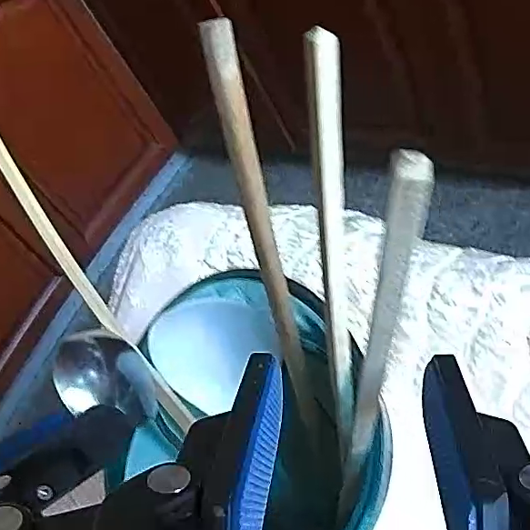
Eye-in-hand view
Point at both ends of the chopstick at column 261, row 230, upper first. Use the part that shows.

column 213, row 19 and column 317, row 440

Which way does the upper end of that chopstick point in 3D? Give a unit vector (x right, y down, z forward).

x=-0.22, y=-0.85, z=-0.48

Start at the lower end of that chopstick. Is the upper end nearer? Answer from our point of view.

yes

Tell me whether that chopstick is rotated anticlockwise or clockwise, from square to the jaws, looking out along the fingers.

anticlockwise

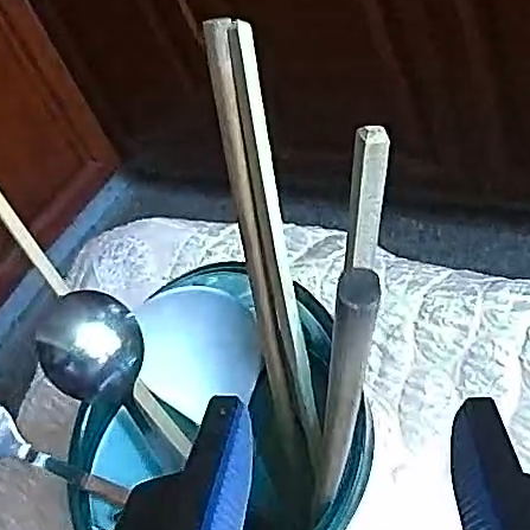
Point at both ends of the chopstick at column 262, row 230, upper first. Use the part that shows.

column 226, row 17 and column 301, row 443

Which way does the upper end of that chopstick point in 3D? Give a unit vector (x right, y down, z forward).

x=-0.16, y=-0.91, z=-0.38

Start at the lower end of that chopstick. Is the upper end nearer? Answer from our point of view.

yes

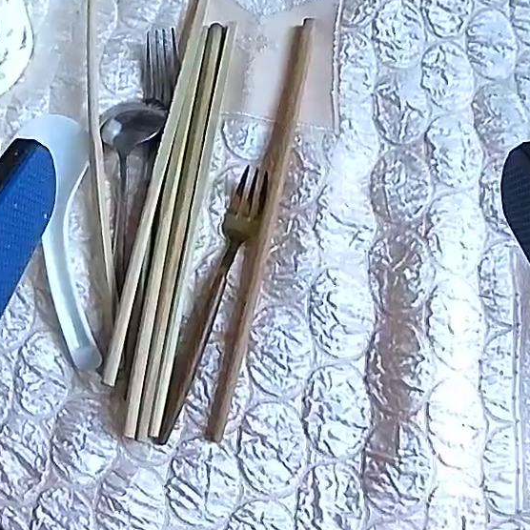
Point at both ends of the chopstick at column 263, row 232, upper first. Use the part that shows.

column 308, row 18 and column 214, row 441

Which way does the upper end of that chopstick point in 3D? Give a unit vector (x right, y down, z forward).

x=0.20, y=-0.94, z=0.27

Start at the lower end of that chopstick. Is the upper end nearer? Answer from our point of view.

no

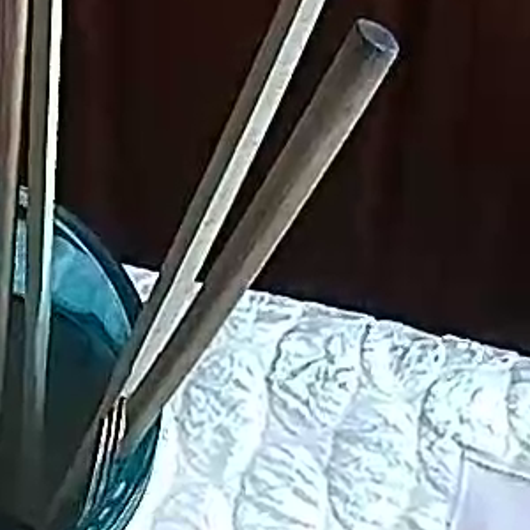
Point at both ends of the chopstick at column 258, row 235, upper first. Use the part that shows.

column 384, row 27 and column 124, row 439

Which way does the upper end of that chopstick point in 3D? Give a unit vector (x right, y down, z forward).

x=0.45, y=-0.67, z=-0.59

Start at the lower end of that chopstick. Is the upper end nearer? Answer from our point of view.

yes

